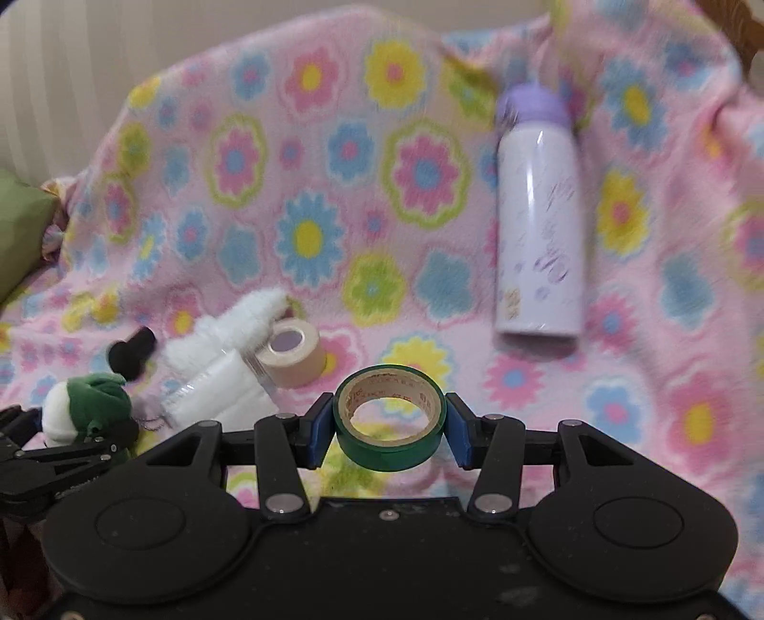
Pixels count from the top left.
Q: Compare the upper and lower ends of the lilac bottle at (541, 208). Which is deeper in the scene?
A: Upper
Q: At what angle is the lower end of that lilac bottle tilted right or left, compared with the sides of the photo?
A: 1° right
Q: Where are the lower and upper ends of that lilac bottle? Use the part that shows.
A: (536, 335) and (533, 83)
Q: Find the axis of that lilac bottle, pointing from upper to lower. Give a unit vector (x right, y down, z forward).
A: [-0.12, 0.99, -0.08]
